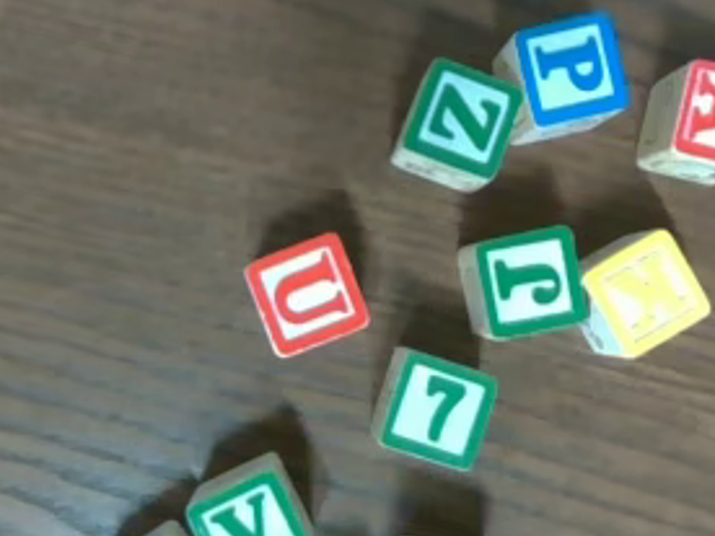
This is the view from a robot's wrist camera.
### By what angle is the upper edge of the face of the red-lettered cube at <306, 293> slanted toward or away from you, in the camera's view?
away by 1 degree

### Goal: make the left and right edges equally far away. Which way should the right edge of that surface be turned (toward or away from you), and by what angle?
0 degrees

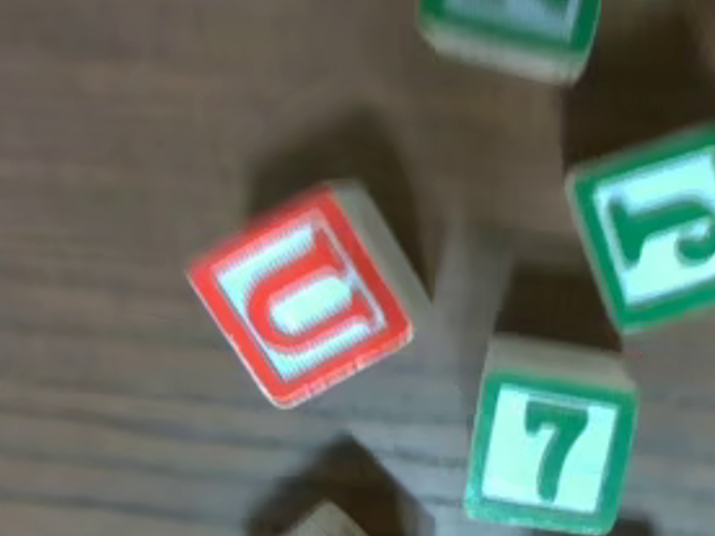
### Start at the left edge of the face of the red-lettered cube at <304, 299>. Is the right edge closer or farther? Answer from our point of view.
closer

